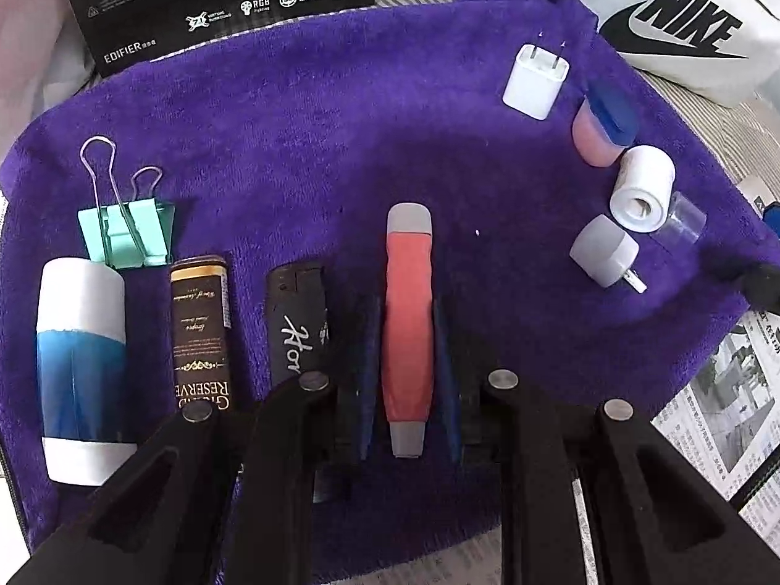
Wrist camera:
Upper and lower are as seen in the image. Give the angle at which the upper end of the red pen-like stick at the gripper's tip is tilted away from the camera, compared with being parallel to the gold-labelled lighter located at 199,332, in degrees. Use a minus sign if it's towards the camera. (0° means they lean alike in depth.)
0
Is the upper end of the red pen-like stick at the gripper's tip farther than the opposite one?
yes
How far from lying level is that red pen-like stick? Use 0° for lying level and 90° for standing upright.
1°
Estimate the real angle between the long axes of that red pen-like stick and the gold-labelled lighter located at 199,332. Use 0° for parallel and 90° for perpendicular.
16°
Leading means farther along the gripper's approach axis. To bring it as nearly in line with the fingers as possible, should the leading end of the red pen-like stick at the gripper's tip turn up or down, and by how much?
turn it 43° down
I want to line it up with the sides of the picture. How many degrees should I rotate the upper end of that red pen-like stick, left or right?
0°
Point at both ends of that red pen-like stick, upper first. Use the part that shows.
408,202 and 407,458
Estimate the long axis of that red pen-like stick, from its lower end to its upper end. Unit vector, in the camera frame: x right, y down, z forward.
x=0.02, y=-0.94, z=0.33
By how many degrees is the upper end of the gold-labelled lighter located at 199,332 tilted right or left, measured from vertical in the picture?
4° left
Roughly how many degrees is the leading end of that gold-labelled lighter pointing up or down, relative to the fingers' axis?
43° up
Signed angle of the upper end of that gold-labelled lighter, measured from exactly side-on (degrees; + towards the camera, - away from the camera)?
-18
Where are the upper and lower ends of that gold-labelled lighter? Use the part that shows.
196,254 and 208,410
